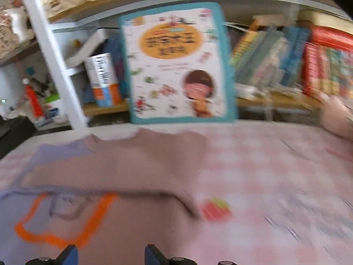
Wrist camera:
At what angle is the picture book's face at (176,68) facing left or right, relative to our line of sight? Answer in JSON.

{"direction": "left", "degrees": 11}

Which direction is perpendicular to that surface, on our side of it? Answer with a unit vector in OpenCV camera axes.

x=-0.20, y=0.12, z=-0.97

